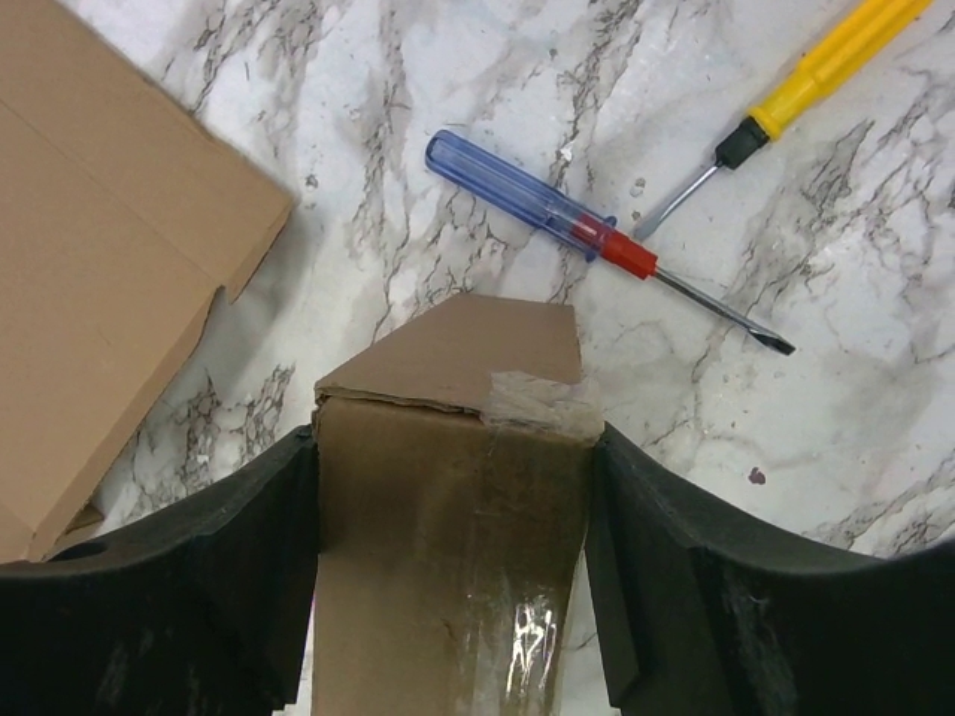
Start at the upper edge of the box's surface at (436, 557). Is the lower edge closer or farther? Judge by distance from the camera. Farther
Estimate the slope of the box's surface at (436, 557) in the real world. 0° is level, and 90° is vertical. 7 deg
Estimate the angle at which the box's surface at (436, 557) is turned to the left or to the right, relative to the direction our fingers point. Left by 9 deg
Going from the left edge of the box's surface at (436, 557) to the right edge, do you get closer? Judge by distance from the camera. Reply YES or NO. YES
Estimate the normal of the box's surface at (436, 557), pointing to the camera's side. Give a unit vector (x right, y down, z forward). x=-0.14, y=0.13, z=-0.98
